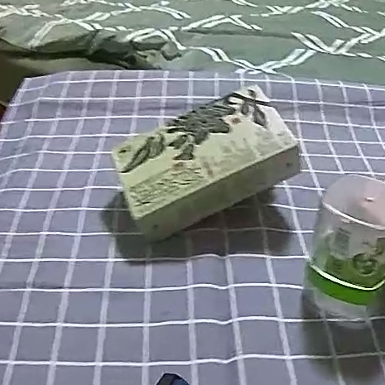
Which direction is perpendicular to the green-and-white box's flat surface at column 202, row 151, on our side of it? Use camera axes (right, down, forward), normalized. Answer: (-0.25, -0.59, -0.77)
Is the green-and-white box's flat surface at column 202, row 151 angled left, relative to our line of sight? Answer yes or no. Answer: Yes
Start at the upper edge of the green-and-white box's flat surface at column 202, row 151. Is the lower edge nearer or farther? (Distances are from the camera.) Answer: Nearer
